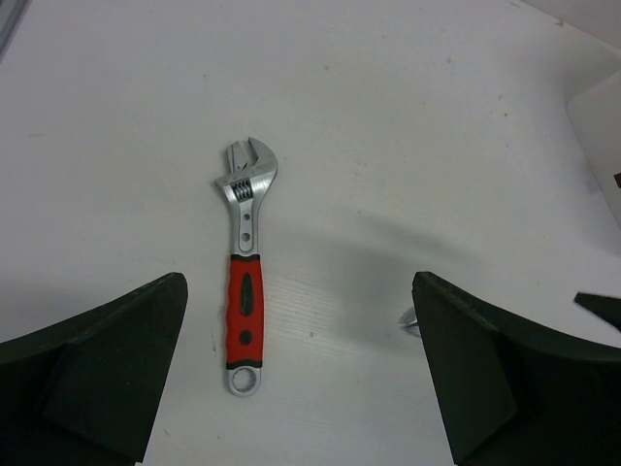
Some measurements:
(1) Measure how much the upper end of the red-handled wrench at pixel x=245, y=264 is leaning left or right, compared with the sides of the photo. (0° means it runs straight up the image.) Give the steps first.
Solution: Ends: upper x=246, y=138; lower x=245, y=396
Result: 0°
